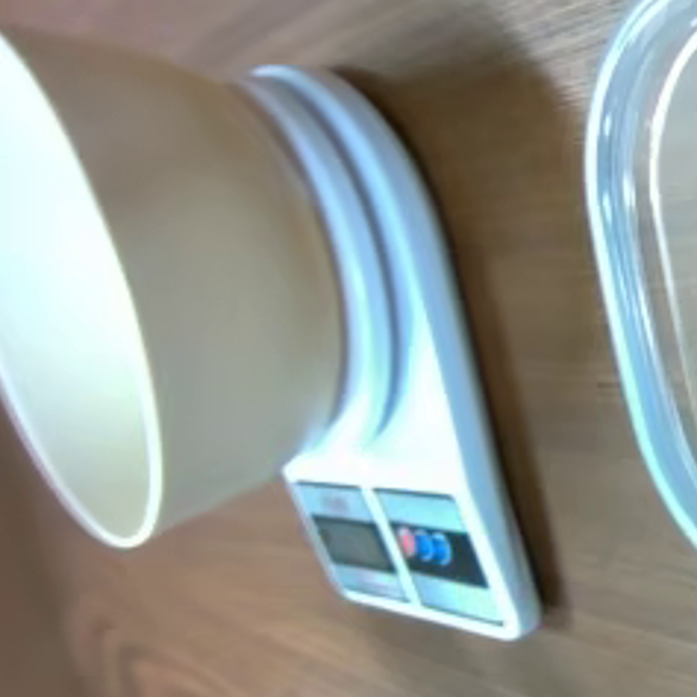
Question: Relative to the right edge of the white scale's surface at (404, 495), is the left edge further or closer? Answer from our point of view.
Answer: Further.

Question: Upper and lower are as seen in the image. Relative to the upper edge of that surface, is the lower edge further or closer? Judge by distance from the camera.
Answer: Further.

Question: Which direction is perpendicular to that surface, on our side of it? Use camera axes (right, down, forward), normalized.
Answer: (-0.86, 0.32, -0.39)

